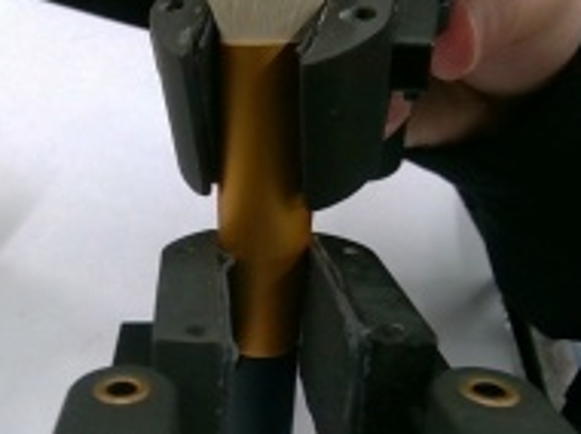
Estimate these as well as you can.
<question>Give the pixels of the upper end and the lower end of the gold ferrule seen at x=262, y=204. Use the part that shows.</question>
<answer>x=253, y=44 and x=270, y=356</answer>
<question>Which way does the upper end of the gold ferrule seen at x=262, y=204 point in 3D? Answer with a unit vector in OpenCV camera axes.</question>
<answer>[-0.05, -0.99, -0.16]</answer>
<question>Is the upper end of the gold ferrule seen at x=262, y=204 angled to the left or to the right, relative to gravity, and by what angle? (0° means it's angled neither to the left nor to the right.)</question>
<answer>24° left</answer>
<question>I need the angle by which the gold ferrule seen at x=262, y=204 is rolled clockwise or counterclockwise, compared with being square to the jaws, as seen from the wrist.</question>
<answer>5° CCW</answer>
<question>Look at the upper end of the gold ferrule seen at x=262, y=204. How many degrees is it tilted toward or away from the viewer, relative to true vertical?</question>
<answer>27° away</answer>
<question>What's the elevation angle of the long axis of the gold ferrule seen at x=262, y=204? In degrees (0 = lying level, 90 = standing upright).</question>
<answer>56°</answer>
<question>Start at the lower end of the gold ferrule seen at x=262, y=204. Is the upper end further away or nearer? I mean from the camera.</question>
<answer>Nearer</answer>
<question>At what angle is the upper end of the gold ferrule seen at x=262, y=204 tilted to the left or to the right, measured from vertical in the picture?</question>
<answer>3° left</answer>
